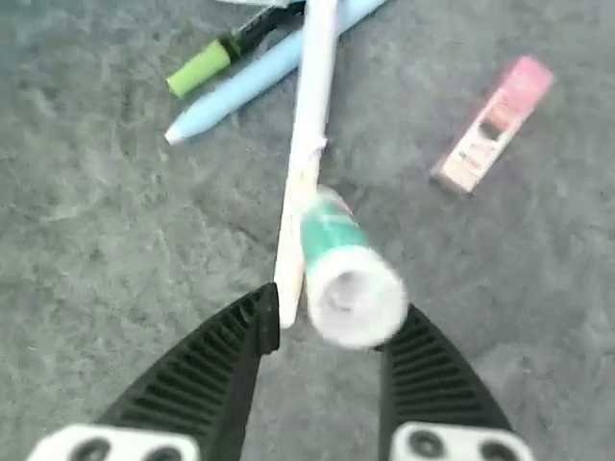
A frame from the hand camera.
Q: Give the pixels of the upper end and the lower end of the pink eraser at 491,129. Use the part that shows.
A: 540,64 and 448,187
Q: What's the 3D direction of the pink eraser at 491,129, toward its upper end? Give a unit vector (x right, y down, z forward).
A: (0.60, -0.80, -0.01)
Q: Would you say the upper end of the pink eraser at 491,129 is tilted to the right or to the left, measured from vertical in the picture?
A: right
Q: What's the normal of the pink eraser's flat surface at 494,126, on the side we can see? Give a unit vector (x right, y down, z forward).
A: (0.03, 0.03, -1.00)
